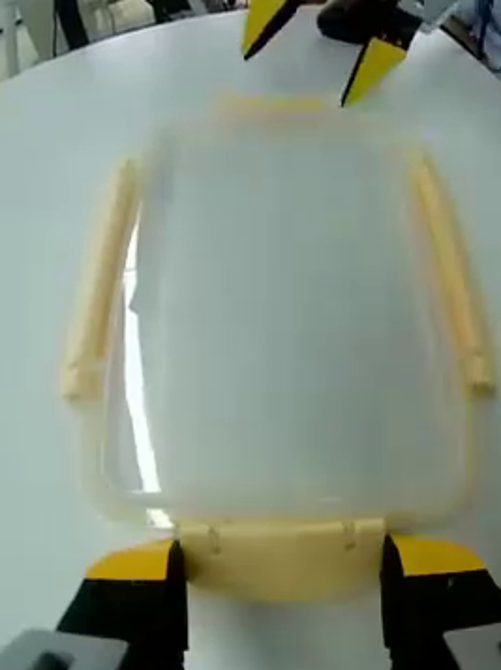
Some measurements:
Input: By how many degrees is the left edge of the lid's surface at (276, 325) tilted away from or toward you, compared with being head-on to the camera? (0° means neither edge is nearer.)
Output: 2 deg away
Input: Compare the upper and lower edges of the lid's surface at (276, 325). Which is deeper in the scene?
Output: upper
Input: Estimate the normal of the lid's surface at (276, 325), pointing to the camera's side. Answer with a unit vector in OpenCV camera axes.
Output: (-0.09, -0.40, -0.91)
